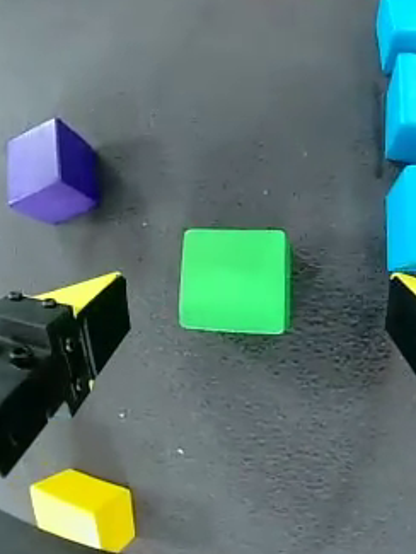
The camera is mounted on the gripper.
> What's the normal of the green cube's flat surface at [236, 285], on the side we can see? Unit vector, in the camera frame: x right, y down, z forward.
x=-0.27, y=-0.08, z=-0.96
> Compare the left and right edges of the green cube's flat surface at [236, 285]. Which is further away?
left
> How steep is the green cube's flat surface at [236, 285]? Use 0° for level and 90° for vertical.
0°
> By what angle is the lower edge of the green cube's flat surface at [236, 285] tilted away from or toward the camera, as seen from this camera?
3° toward
